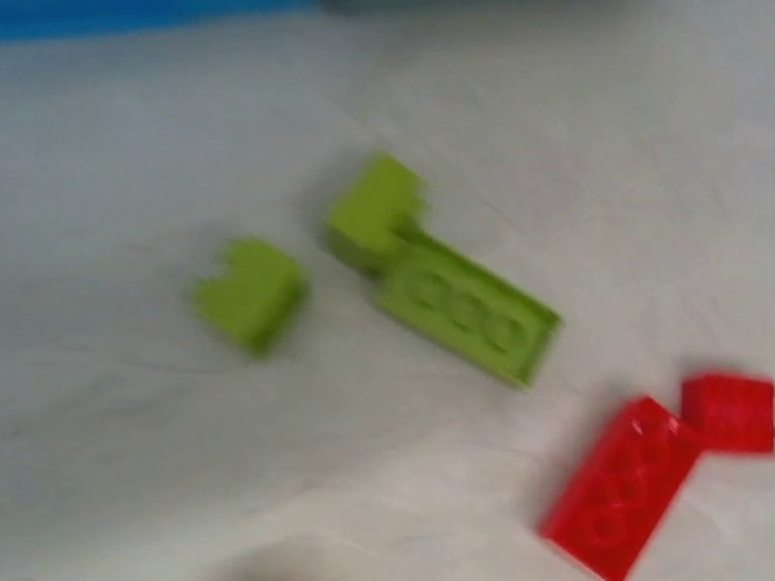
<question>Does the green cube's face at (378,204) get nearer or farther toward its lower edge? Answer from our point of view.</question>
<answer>Nearer</answer>
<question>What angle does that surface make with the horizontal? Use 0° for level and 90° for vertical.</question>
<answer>1 deg</answer>
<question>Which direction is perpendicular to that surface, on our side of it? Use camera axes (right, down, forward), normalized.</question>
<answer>[0.07, -0.27, -0.96]</answer>
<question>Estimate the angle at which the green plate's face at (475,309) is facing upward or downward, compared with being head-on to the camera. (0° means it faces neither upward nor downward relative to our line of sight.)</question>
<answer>13 deg up</answer>
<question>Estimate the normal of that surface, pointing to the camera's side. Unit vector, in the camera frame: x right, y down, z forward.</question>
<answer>[0.03, -0.25, -0.97]</answer>
